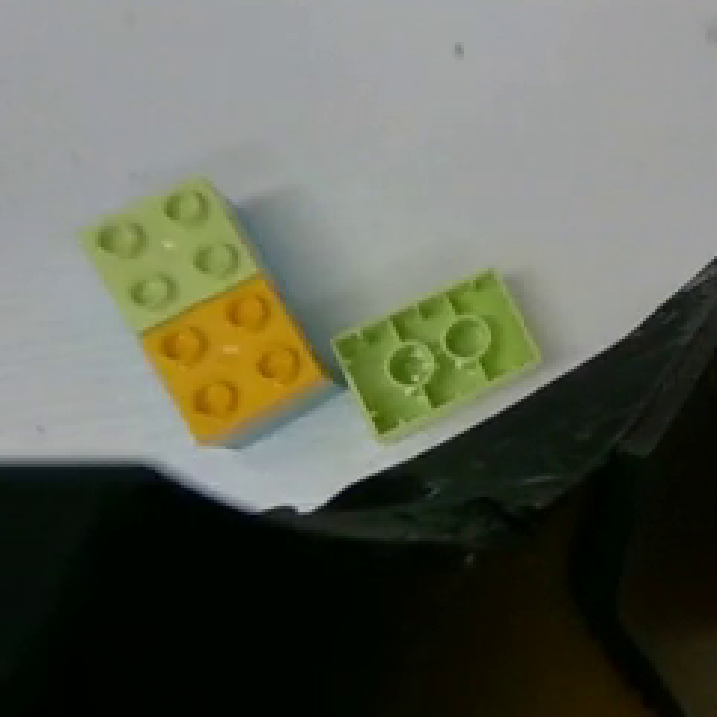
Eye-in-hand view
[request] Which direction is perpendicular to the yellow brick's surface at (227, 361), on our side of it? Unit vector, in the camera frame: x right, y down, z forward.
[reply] [-0.15, -0.08, -0.99]
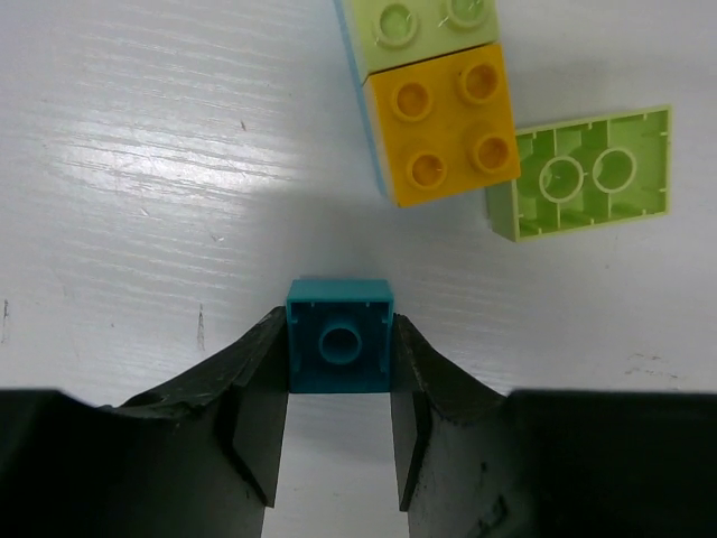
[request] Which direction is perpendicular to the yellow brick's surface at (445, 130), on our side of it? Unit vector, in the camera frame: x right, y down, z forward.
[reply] [0.09, 0.28, -0.96]
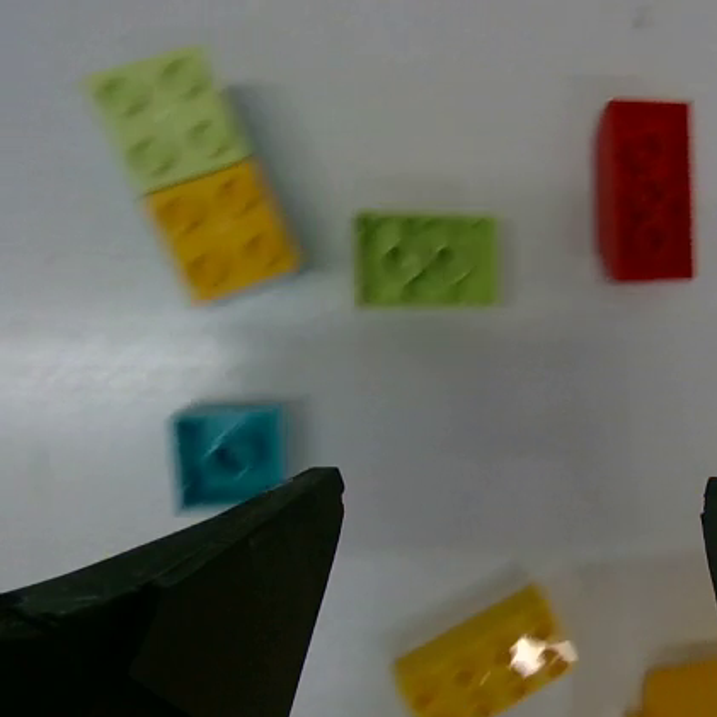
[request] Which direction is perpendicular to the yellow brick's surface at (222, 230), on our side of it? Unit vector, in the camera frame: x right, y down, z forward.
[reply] [0.04, 0.07, -1.00]
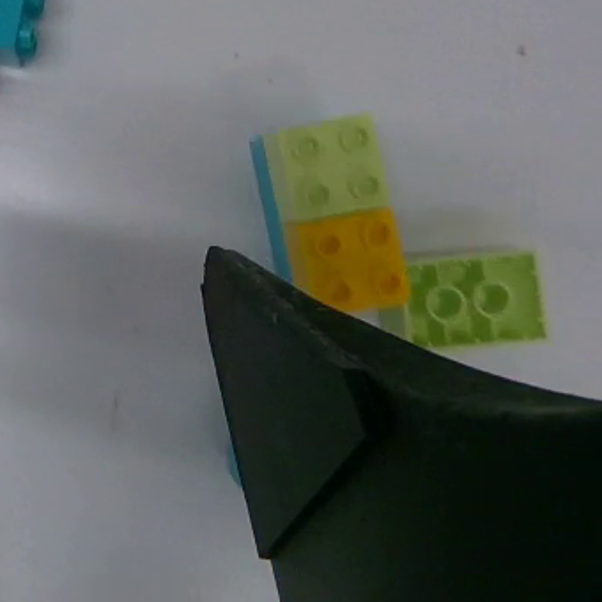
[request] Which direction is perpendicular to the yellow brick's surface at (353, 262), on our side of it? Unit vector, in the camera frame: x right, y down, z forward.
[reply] [0.27, 0.13, -0.96]
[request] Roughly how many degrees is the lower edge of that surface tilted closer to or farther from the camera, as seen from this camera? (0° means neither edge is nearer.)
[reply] Farther from the camera by 5 degrees
